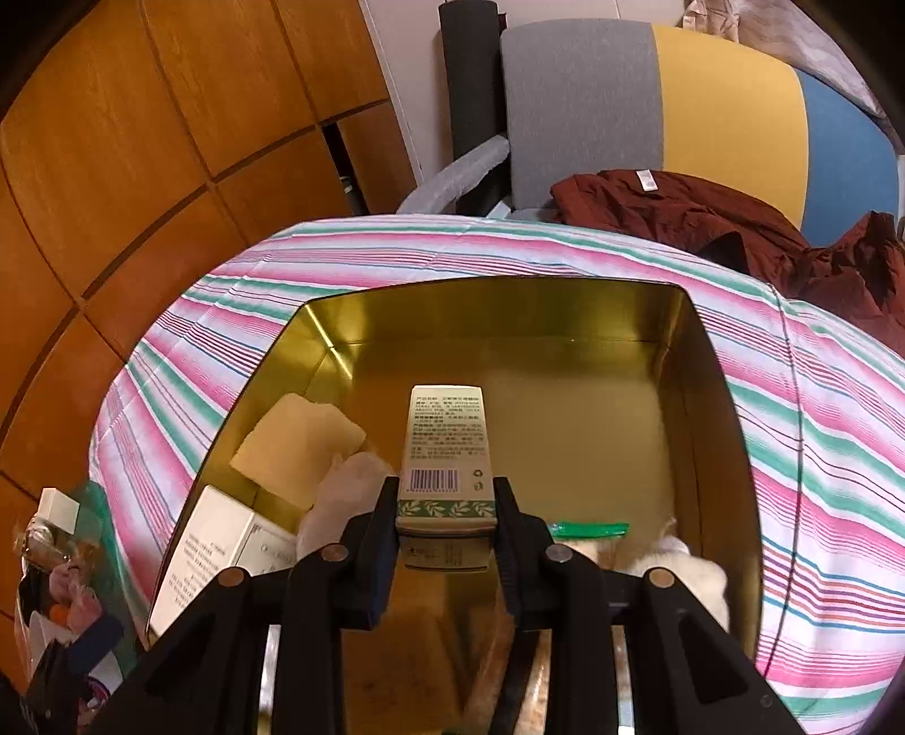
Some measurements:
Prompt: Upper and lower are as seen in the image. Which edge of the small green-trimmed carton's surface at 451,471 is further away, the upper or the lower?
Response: upper

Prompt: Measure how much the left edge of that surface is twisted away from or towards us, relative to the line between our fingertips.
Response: away by 1 degree

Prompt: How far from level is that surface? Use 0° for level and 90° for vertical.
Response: 19 degrees

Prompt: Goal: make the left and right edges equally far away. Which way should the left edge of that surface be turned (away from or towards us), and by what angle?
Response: 0 degrees

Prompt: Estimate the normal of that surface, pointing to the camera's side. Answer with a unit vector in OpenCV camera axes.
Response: (-0.01, -0.84, -0.55)

